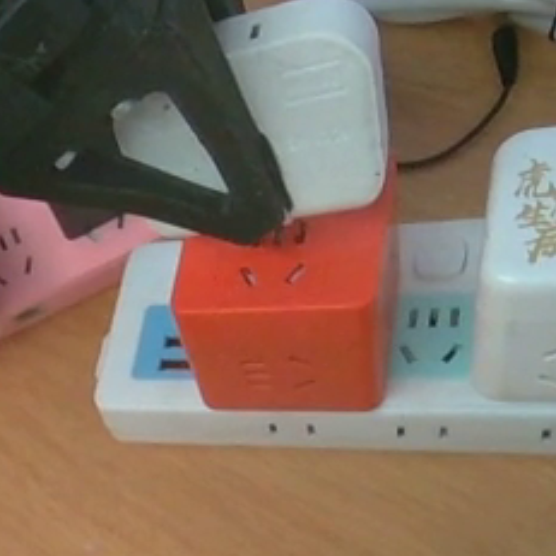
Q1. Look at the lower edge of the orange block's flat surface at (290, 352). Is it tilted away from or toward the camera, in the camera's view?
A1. away

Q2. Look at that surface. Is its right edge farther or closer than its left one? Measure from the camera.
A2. closer

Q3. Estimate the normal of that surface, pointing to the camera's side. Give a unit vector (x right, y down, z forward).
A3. (-0.09, 0.80, -0.59)

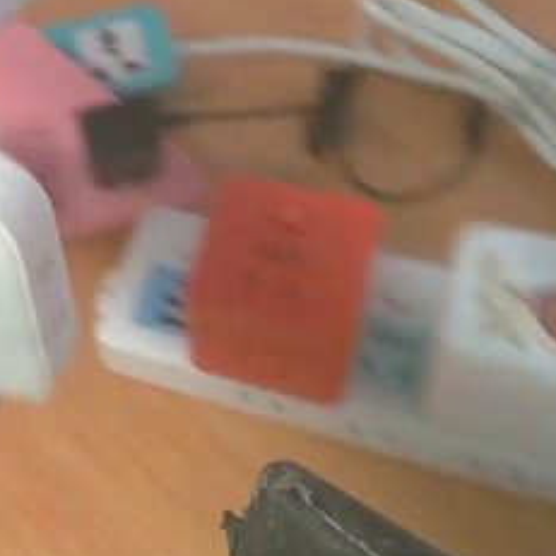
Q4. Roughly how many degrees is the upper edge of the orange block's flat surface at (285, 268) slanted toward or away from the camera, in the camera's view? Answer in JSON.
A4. {"direction": "away", "degrees": 33}

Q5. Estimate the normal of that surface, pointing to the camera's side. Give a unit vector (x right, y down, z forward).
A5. (0.01, -0.53, -0.85)

